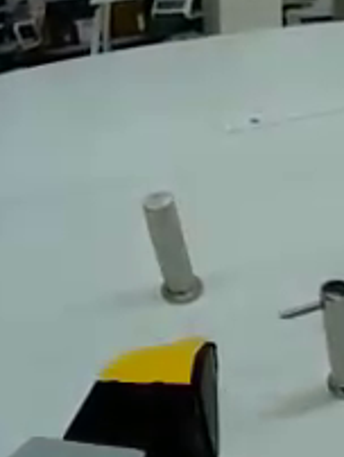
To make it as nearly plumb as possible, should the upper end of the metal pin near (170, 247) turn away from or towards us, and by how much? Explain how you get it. Ends: upper (156, 192); lower (186, 302)
Axis, lower to upper (right, down, forward): [-0.21, -0.85, -0.49]
Up: [-0.20, -0.83, -0.52]
Result: Turn it 2° towards us.
